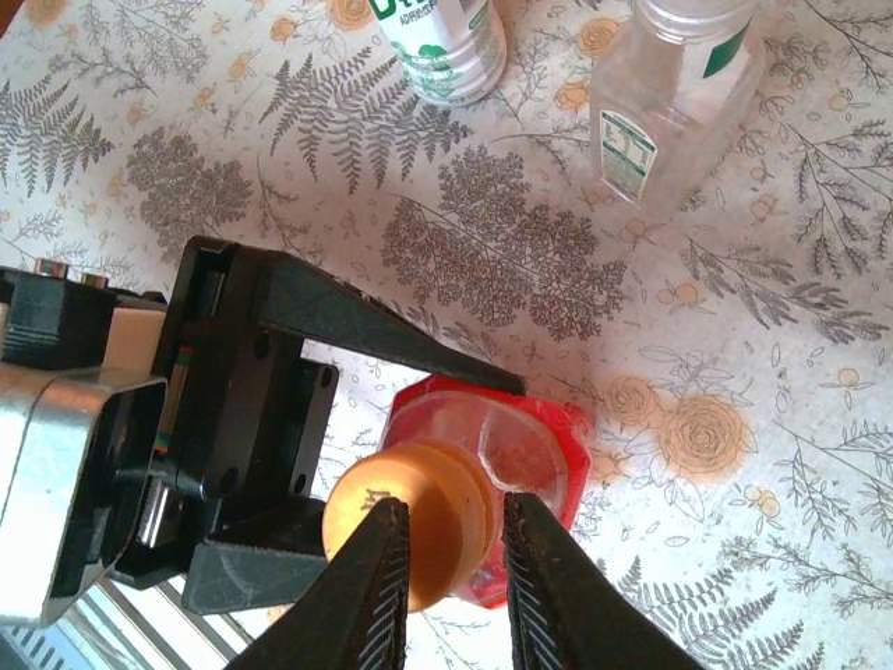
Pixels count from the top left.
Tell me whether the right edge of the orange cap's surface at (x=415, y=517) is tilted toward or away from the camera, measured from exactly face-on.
Toward

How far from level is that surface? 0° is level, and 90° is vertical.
4°

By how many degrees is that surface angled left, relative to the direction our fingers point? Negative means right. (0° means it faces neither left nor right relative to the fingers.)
21

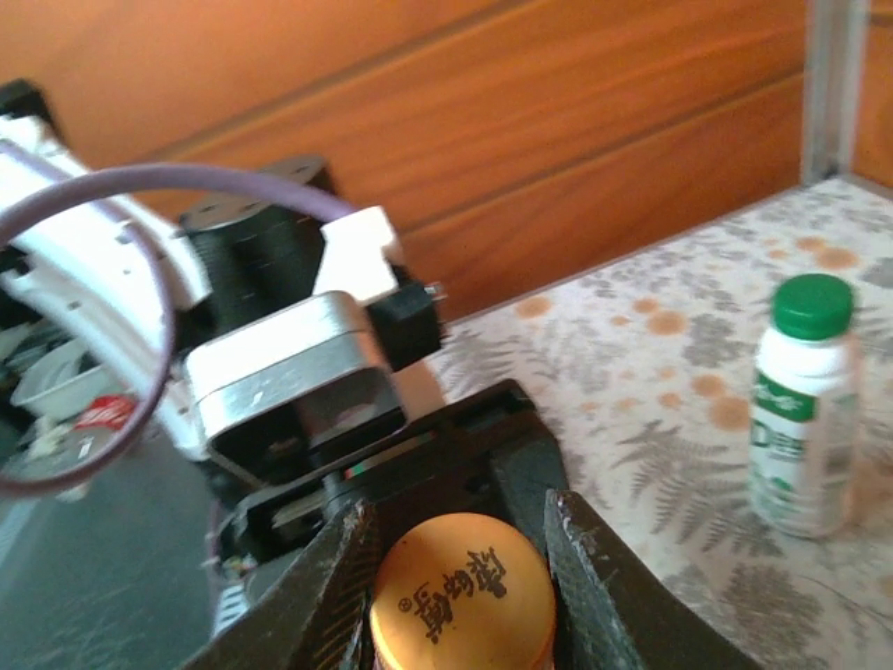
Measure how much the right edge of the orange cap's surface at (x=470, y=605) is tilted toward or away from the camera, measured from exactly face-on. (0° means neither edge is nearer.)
Toward by 3°

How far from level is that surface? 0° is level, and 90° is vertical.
20°

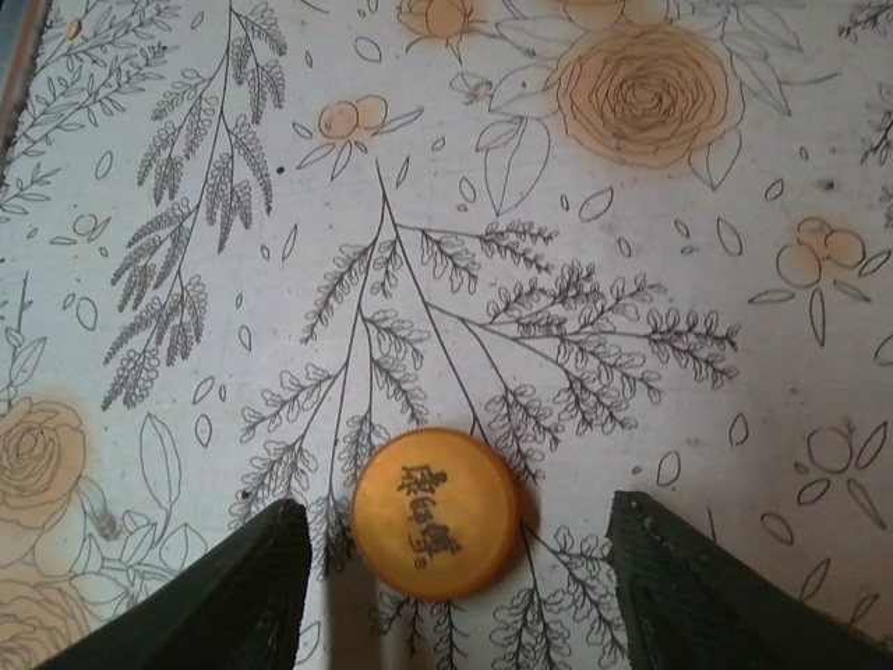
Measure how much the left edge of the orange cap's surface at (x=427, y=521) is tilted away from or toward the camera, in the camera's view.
Away by 9°

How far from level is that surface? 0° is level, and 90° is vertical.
3°

